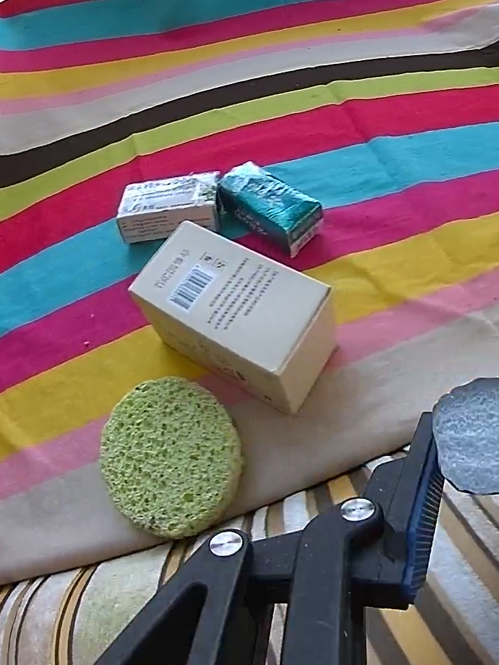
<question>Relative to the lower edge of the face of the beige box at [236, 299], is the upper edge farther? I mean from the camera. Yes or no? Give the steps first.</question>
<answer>Normal (right, down, forward): (-0.20, -0.50, -0.84)
Result: Yes</answer>
